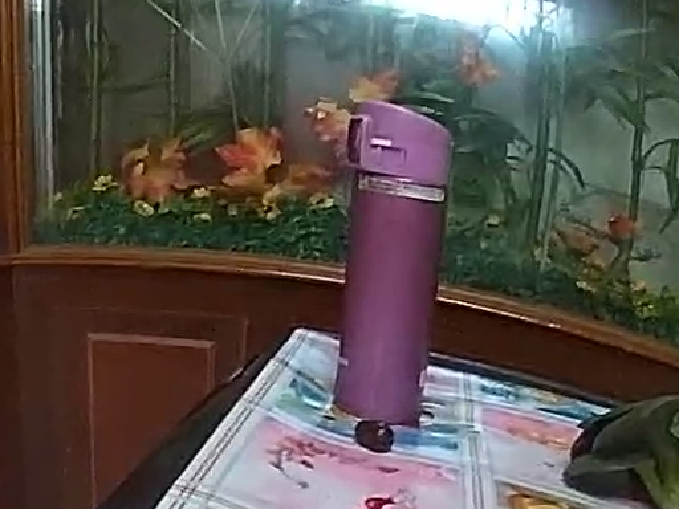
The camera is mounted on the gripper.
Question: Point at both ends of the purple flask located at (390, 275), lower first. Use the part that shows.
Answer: (371, 449) and (401, 104)

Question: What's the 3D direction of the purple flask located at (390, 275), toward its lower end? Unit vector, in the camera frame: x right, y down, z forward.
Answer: (-0.09, 0.99, 0.12)

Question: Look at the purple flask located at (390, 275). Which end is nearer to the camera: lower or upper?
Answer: the upper end

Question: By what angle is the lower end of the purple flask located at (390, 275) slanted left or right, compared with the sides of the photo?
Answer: 5° left

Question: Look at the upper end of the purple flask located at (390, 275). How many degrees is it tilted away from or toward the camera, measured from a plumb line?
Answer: 2° toward the camera

